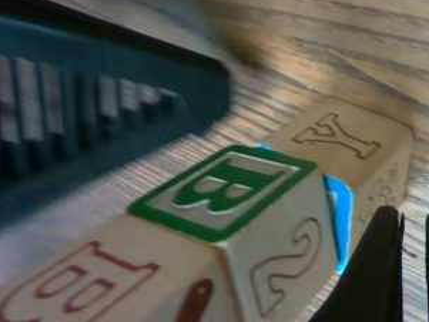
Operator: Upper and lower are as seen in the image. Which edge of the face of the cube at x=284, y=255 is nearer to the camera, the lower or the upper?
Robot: upper
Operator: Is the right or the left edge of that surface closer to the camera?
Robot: left
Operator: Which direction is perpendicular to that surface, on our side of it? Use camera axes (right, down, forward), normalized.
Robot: [0.59, 0.10, -0.80]
